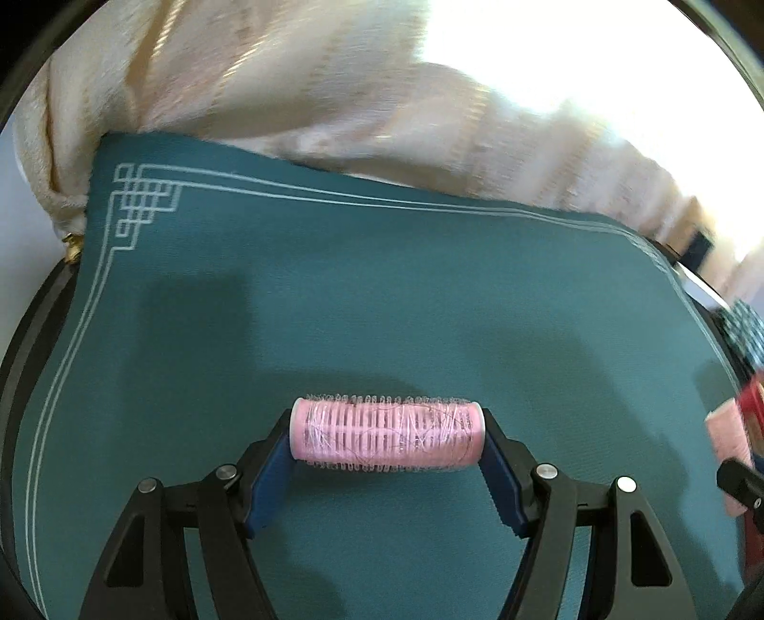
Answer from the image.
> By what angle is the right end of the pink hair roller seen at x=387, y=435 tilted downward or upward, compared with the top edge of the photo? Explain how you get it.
Ends: right x=484, y=429; left x=289, y=434
Result: Up by 1°
